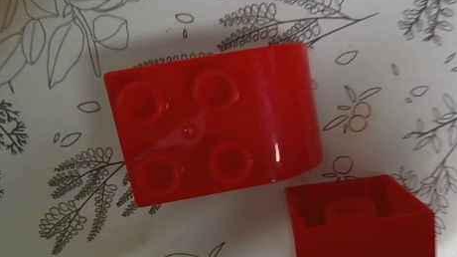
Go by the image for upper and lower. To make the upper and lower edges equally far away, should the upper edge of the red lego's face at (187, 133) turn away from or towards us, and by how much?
turn it 8 degrees away from us
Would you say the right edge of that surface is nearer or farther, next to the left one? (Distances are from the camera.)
nearer
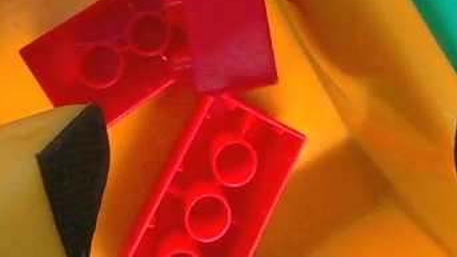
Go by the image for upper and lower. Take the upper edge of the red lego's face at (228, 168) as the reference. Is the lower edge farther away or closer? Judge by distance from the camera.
farther away
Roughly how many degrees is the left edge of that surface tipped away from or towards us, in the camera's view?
2 degrees towards
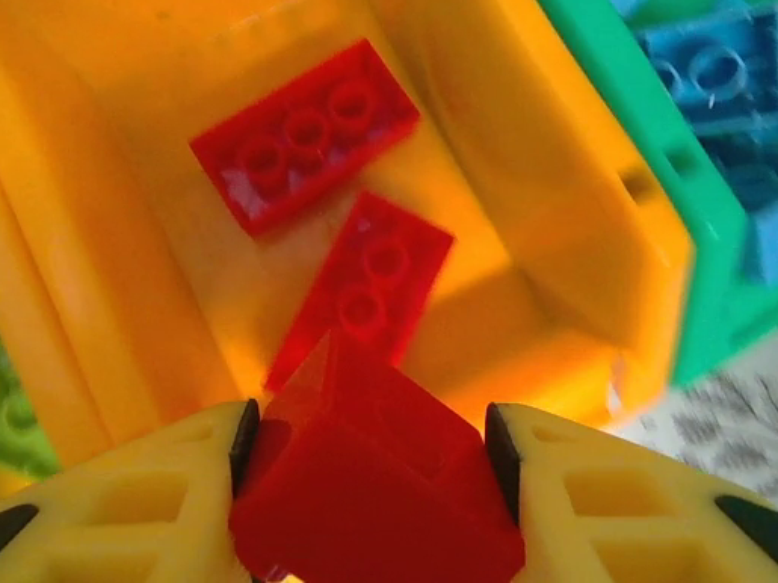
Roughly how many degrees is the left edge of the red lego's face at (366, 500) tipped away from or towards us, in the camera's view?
0 degrees
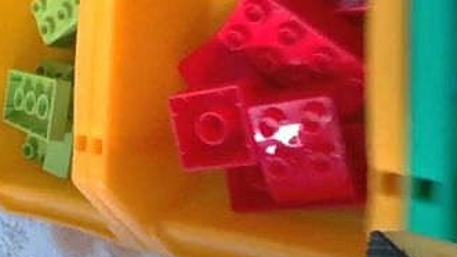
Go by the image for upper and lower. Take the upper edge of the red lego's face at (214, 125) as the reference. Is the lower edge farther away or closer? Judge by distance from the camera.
farther away
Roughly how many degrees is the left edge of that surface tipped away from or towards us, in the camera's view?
12 degrees away
